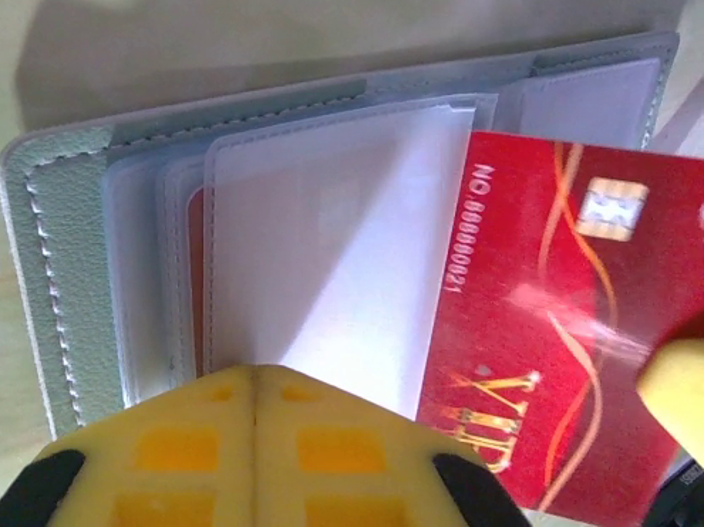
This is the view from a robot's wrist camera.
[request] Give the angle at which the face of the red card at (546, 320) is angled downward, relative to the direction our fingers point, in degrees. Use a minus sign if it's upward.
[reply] -7
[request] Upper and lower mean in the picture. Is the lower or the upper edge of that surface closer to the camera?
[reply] the upper edge
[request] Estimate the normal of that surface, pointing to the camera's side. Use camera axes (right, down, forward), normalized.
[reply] [-0.21, 0.46, -0.86]
